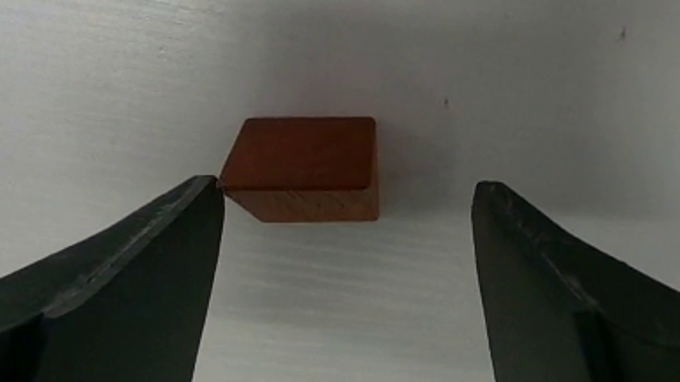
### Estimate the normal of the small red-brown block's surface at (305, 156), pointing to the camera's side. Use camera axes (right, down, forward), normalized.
x=-0.07, y=-0.79, z=-0.61

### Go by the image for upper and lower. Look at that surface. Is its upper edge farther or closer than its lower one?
farther

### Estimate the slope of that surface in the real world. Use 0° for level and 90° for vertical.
86°

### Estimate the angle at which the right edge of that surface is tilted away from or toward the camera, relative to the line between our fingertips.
toward the camera by 2°

